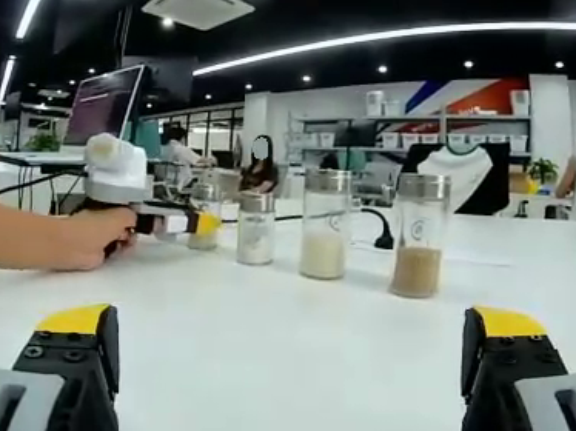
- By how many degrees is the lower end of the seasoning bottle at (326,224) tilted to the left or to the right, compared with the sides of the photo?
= 4° to the left
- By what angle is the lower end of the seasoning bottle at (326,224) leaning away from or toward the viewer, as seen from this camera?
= 10° away from the viewer
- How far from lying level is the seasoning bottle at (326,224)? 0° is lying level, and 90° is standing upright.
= 90°
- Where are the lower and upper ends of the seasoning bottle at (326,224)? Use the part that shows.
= (322,278) and (330,170)
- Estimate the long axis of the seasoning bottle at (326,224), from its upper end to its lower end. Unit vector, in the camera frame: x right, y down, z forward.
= [-0.06, 0.99, 0.15]
